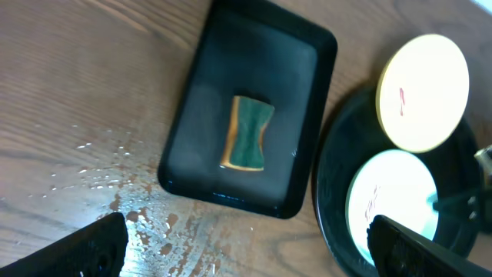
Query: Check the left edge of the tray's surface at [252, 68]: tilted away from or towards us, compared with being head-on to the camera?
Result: towards
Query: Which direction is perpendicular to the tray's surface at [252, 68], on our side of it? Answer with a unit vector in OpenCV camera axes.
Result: (0.29, -0.05, -0.96)
